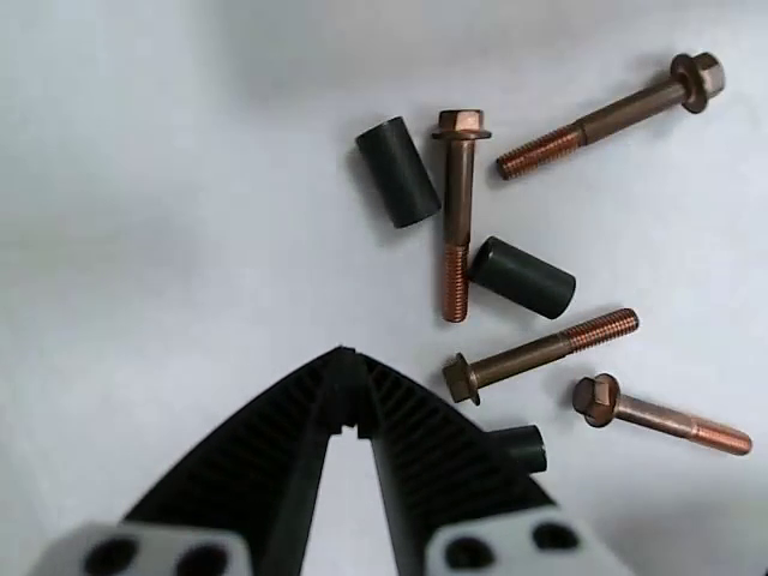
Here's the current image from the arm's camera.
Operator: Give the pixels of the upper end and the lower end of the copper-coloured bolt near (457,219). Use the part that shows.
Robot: (461,110) and (453,322)
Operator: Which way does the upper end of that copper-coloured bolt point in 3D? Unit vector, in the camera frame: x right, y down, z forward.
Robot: x=0.00, y=-0.96, z=-0.29
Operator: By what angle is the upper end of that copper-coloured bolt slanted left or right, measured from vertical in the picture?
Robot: 2° right
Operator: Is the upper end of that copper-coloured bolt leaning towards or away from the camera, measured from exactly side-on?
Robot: Towards the camera
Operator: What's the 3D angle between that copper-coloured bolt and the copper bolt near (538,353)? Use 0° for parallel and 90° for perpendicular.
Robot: 72°
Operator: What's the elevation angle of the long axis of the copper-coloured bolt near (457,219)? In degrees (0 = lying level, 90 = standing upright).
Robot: 5°
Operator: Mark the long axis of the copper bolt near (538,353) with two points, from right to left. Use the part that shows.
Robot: (637,316) and (447,386)
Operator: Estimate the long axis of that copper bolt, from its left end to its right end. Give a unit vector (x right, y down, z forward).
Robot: x=0.94, y=-0.34, z=0.05
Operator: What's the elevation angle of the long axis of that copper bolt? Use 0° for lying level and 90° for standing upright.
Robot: 7°
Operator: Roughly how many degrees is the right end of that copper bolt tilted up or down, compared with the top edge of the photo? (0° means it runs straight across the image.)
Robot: 20° up
